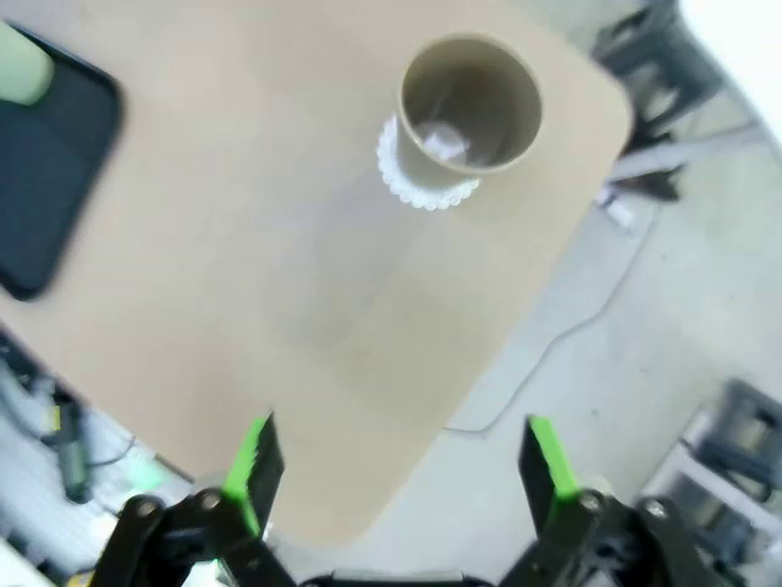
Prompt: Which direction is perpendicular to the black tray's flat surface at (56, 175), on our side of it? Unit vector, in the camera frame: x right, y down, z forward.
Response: [0.04, 0.11, -0.99]

